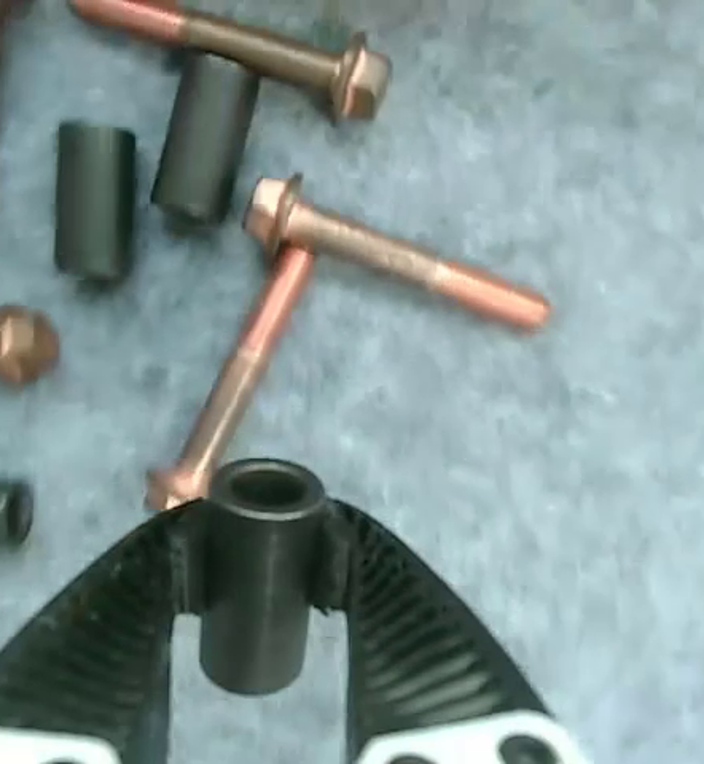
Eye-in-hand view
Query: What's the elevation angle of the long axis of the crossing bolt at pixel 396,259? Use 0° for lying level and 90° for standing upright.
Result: 1 degree
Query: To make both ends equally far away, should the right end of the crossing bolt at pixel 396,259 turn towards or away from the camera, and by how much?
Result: turn it towards the camera by 5 degrees
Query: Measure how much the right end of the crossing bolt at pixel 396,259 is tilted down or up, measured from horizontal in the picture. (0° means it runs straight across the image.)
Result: down by 21 degrees
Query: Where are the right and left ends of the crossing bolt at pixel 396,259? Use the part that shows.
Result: 547,316 and 250,202
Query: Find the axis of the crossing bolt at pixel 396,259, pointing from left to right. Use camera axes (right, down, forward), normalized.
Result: [0.93, 0.35, 0.09]
